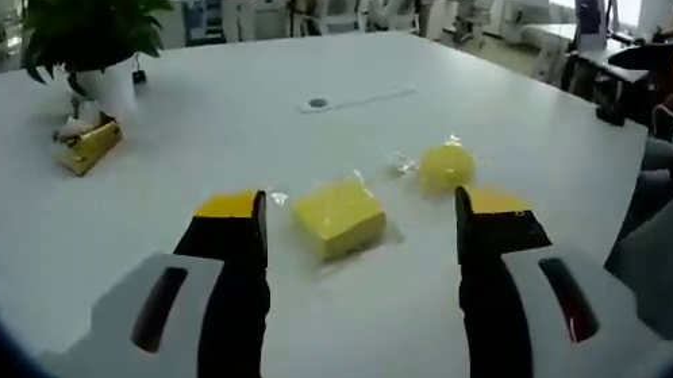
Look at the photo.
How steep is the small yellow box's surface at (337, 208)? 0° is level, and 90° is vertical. 1 degree.
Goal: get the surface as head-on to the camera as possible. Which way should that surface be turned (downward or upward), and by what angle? Turn it 42 degrees down.
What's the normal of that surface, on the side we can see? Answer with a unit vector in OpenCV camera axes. (0.02, -0.72, -0.70)
